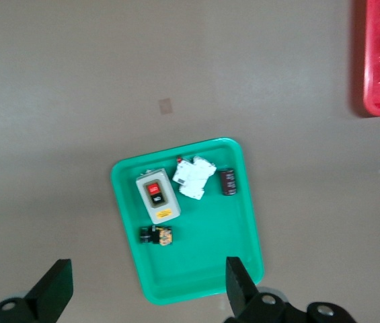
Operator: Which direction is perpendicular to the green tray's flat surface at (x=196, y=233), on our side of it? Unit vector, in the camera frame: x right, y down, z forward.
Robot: x=0.08, y=0.18, z=-0.98
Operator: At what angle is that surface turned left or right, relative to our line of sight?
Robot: 6° right
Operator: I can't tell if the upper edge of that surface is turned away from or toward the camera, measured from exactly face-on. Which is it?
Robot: toward the camera
